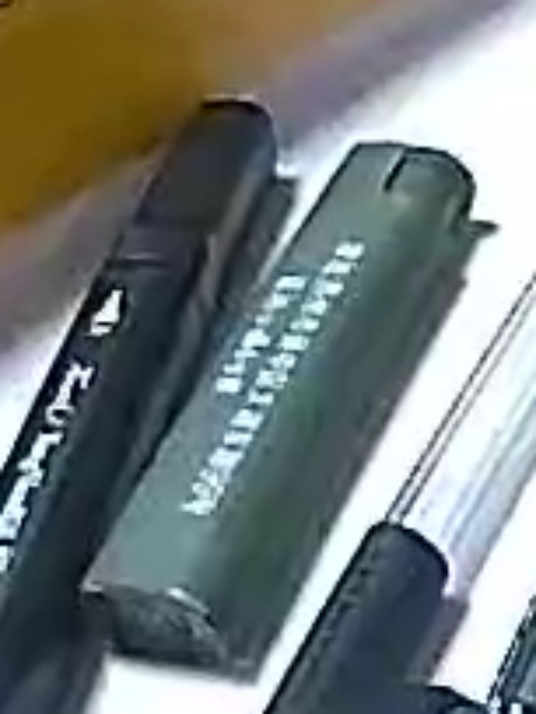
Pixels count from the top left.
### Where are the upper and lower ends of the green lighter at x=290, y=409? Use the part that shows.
x=442, y=147 and x=150, y=676

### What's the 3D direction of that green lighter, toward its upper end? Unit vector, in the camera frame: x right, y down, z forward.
x=0.44, y=-0.70, z=0.56

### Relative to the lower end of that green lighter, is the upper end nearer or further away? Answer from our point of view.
Further away

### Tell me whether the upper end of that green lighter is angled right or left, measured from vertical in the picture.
Right

